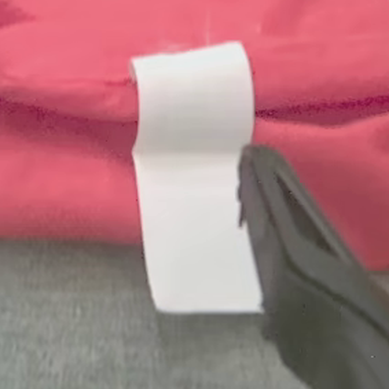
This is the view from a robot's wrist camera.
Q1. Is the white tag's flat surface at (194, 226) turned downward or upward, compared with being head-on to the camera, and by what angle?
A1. upward by 23 degrees

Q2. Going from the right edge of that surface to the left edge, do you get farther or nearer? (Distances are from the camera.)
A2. nearer

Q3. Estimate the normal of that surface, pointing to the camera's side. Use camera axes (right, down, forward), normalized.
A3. (0.20, -0.42, -0.89)

